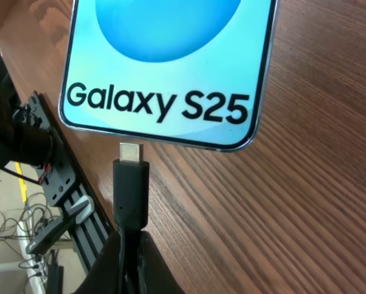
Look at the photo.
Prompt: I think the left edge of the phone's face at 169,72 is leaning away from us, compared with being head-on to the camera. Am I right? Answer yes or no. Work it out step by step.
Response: Normal (right, down, forward): x=-0.16, y=-0.06, z=-0.99
Result: yes

